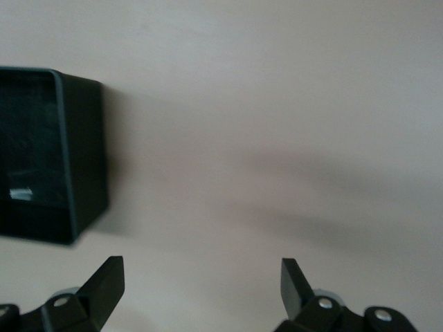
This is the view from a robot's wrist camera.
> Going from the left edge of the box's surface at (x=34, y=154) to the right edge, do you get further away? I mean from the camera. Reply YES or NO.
NO
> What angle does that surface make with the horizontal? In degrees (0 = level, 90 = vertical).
1 deg
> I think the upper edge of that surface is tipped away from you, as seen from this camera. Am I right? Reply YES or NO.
NO
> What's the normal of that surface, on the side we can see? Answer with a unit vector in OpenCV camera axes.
[-0.17, 0.22, -0.96]
